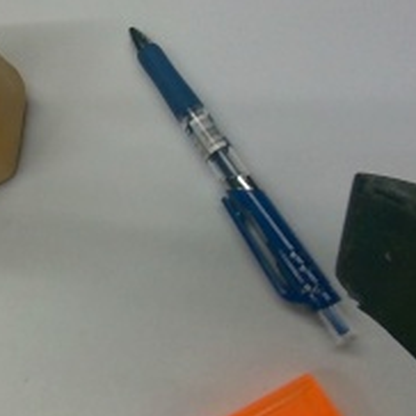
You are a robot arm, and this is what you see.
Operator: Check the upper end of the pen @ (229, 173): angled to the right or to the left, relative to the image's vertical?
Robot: to the left
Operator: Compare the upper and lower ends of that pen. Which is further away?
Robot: the upper end
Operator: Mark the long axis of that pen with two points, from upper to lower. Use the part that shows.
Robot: (133, 26) and (338, 342)
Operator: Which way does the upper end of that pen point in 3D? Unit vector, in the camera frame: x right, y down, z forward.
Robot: (-0.47, -0.83, 0.31)
